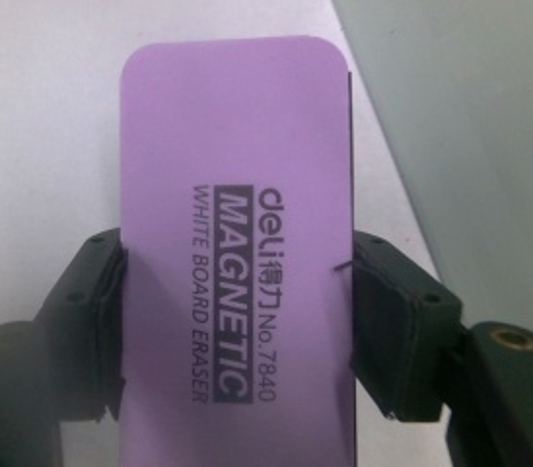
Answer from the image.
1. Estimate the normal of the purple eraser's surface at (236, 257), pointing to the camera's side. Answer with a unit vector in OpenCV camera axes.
x=0.07, y=-0.03, z=-1.00
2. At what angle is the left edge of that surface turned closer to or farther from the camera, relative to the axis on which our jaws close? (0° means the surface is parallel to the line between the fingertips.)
Farther from the camera by 6°
